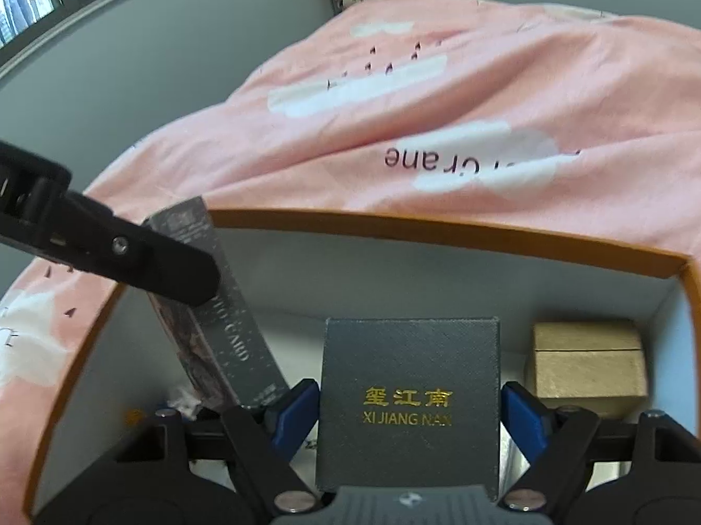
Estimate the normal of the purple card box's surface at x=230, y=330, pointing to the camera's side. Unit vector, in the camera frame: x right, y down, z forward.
x=0.58, y=-0.08, z=-0.81
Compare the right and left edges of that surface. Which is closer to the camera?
left
